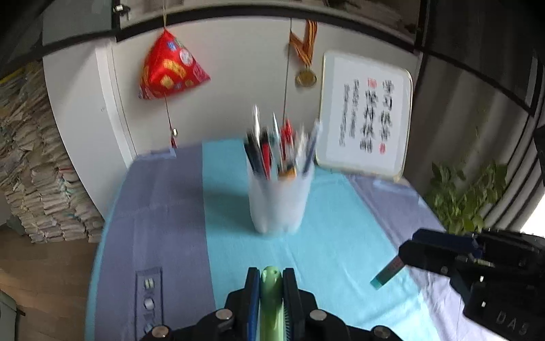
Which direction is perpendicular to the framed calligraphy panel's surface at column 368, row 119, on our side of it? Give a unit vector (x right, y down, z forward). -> x=-0.06, y=0.17, z=-0.98
